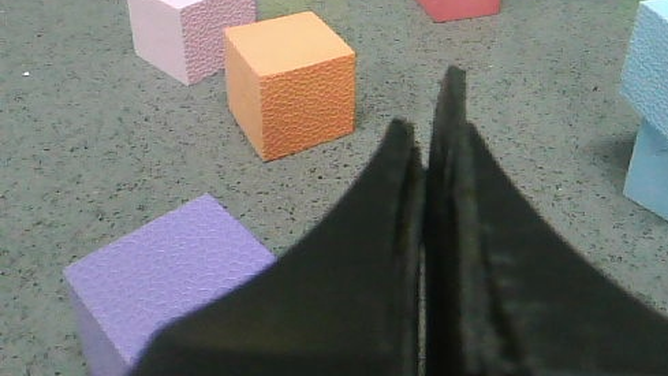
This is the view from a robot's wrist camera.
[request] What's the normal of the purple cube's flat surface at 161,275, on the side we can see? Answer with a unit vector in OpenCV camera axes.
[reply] [-0.02, -0.74, -0.67]
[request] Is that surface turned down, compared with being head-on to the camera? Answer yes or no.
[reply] No
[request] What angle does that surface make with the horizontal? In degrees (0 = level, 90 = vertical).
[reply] 0 deg
